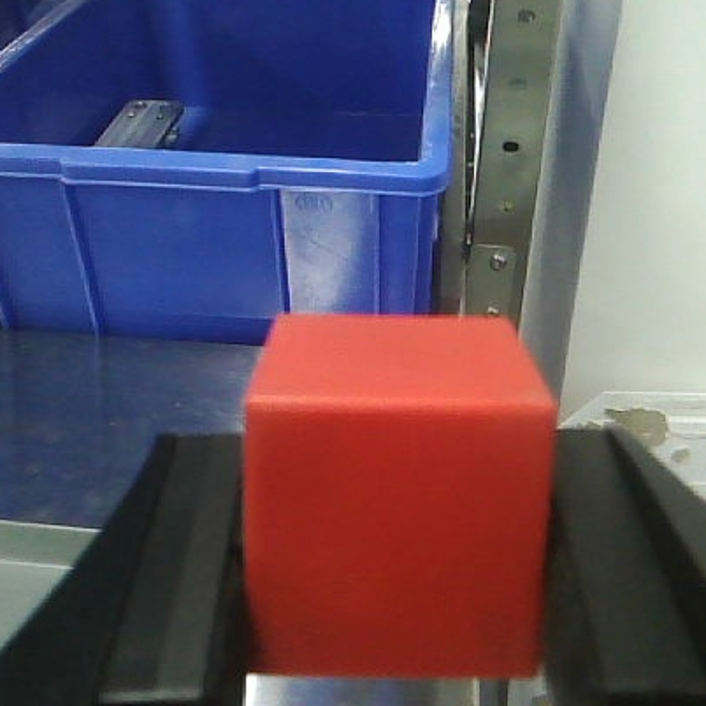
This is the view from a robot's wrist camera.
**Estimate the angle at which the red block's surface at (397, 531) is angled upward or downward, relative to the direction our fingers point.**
2° down

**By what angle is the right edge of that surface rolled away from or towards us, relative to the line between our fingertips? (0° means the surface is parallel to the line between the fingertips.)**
4° away

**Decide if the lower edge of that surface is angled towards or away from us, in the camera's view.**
away

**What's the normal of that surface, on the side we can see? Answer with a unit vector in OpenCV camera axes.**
[0.05, 0.48, -0.87]

